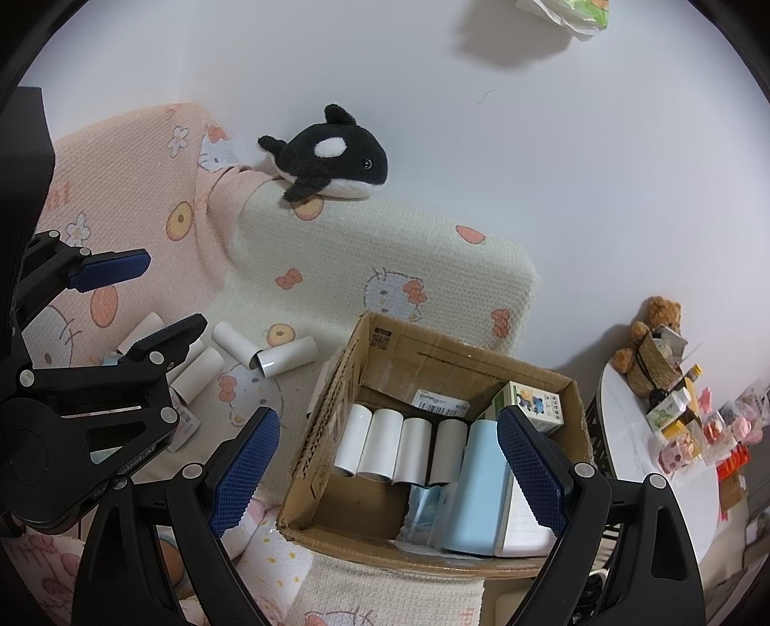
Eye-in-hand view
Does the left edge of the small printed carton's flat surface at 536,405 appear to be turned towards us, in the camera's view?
Yes

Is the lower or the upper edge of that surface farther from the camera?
Upper

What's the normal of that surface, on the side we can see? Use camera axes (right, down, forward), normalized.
x=0.23, y=-0.72, z=-0.66

